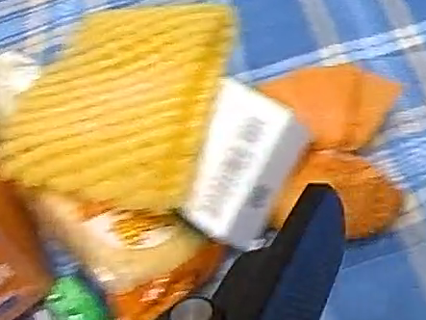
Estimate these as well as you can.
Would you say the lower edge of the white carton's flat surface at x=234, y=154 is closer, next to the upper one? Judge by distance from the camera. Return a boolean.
true

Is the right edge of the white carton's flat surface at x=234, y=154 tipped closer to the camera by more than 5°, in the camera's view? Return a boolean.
true

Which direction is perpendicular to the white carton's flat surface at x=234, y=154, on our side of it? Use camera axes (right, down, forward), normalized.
(-0.51, -0.25, -0.82)

